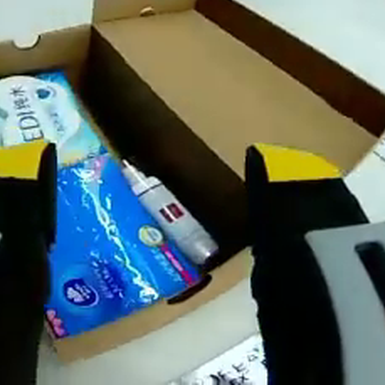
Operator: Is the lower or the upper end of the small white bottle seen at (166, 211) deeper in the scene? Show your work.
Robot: Ends: upper (124, 161); lower (210, 259)
Axis, lower to upper (right, down, forward): x=-0.62, y=-0.68, z=0.39
Result: Upper
